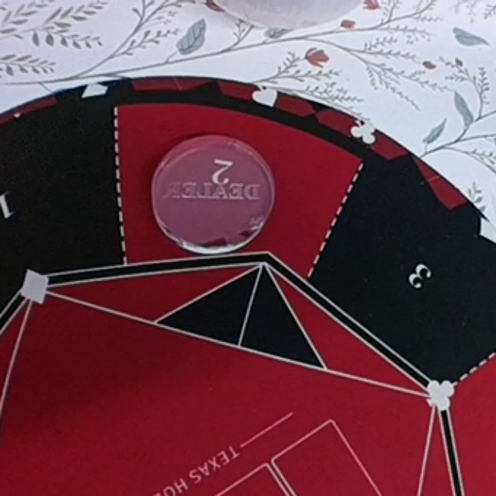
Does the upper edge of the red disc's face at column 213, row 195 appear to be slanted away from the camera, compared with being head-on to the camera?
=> yes
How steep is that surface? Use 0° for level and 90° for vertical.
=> 4 degrees
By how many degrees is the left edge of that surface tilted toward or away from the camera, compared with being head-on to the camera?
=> 5 degrees toward
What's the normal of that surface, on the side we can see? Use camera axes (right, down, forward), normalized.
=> x=0.14, y=-0.28, z=-0.95
